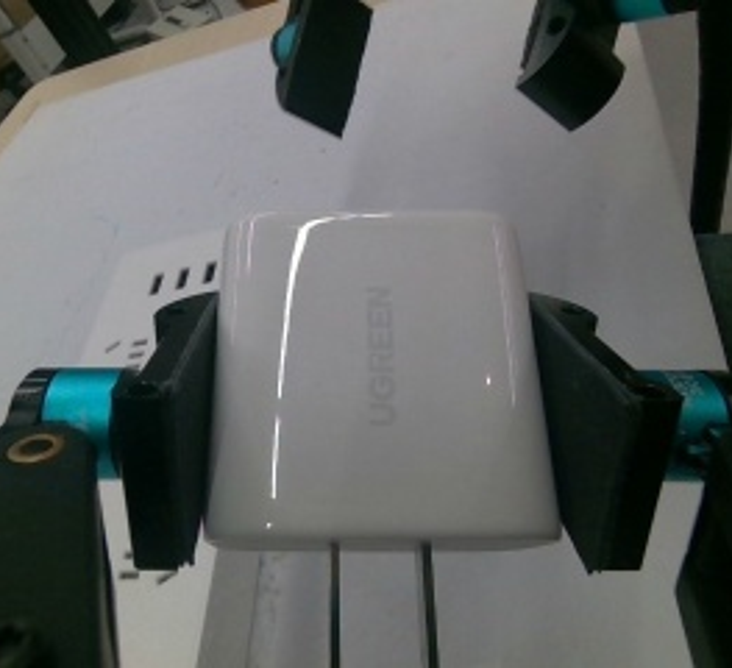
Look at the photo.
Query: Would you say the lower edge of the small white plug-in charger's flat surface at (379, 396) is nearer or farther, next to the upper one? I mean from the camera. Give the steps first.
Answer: Normal (right, down, forward): x=0.02, y=-0.42, z=-0.91
Result: Nearer
